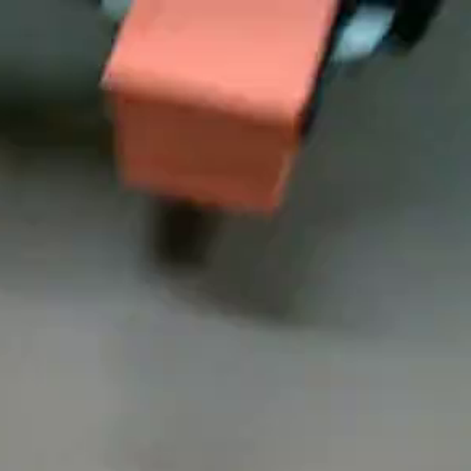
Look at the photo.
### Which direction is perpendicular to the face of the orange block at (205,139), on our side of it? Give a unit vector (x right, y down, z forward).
[-0.24, 0.76, -0.60]

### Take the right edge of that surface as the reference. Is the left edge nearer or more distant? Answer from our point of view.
More distant

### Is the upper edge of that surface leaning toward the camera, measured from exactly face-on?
Yes

